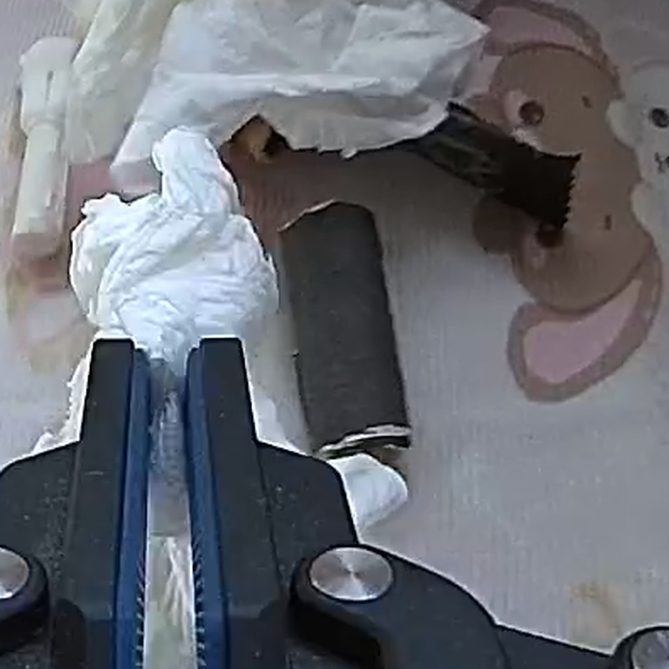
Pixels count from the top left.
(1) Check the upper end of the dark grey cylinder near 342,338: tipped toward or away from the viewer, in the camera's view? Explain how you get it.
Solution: Ends: upper 319,203; lower 363,472
Axis, lower to upper (right, down, forward): (-0.14, -0.83, 0.55)
Result: Away
